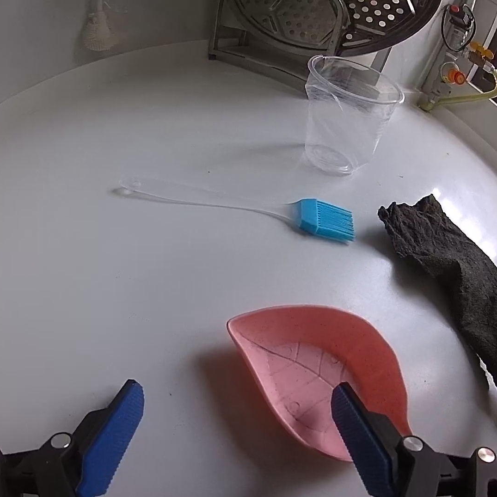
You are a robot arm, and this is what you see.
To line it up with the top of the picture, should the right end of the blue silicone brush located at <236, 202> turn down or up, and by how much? turn it 10° up
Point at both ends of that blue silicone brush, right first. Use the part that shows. <355, 230> and <115, 187>
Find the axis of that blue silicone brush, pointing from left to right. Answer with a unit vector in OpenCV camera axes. (0.98, 0.20, 0.00)
